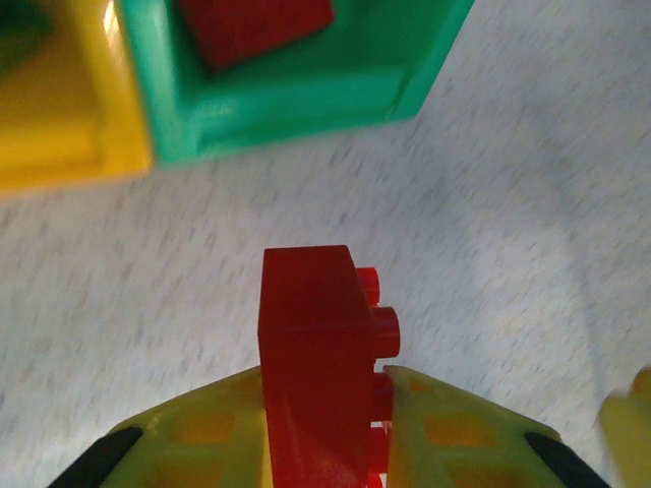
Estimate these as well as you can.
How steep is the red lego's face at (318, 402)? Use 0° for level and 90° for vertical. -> 22 deg.
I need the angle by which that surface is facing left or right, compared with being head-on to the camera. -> Right by 9 deg.
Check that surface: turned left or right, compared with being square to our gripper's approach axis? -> Right.
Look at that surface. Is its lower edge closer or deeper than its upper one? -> Deeper.
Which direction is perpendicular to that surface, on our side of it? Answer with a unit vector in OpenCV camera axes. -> (0.13, 0.38, -0.92)
